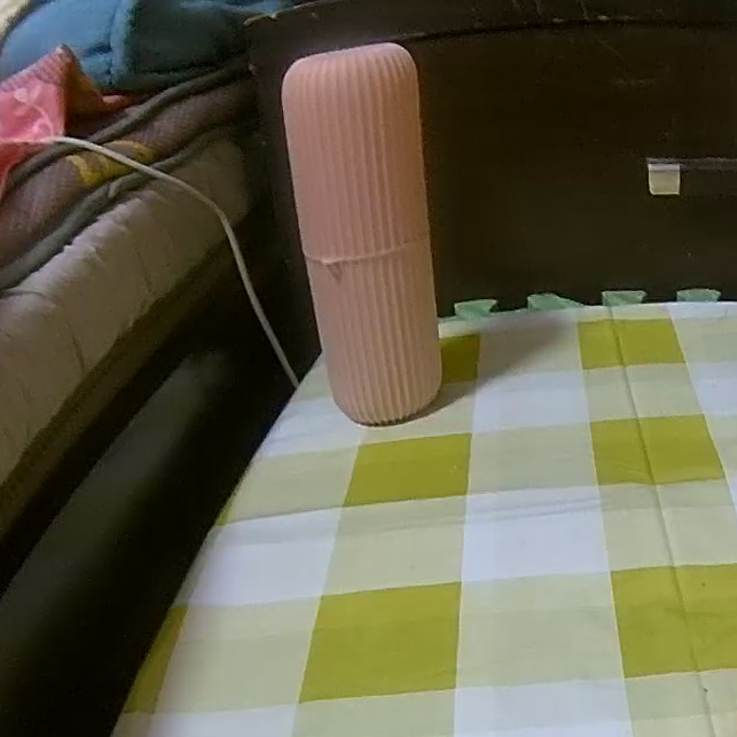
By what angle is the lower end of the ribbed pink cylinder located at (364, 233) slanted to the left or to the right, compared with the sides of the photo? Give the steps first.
Ends: lower (393, 421); upper (344, 49)
Result: 7° right

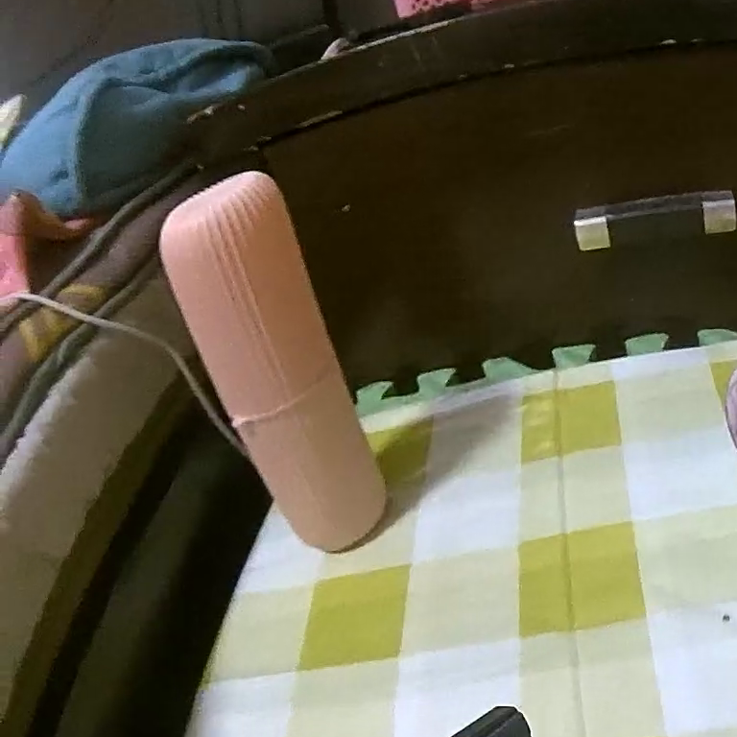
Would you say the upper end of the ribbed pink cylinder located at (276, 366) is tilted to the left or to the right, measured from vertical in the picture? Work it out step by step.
Ends: upper (218, 183); lower (353, 543)
Result: left

